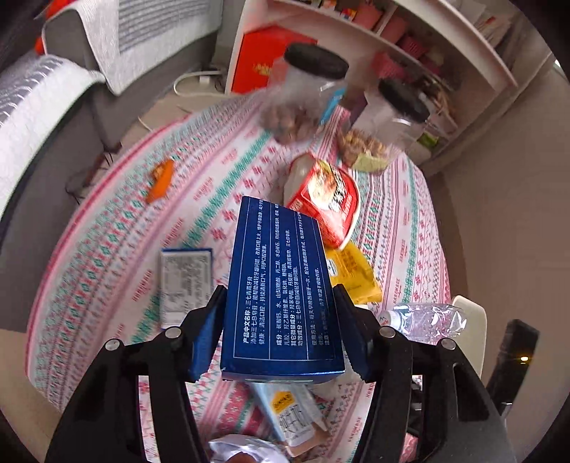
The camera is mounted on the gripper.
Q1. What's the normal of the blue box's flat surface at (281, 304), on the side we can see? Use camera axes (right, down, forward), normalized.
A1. (0.24, -0.73, -0.65)

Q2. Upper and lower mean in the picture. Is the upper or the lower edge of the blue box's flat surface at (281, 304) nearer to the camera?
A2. Lower.

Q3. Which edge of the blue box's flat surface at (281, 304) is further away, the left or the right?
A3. Right.

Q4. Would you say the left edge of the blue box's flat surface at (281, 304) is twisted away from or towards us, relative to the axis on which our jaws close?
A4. Towards.

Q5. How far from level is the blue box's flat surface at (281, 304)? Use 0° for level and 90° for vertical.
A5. 23 degrees.

